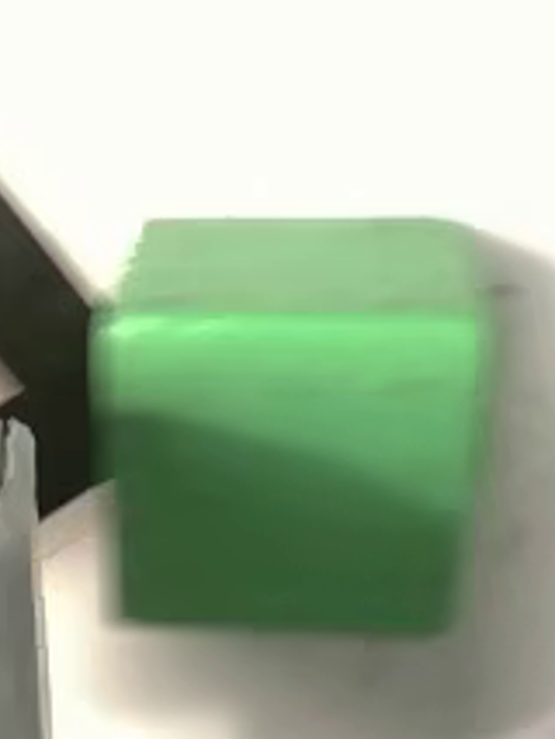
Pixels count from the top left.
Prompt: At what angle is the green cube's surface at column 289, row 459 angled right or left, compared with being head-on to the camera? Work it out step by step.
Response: Normal (right, down, forward): [-0.06, 0.37, -0.93]
Result: 3 degrees left

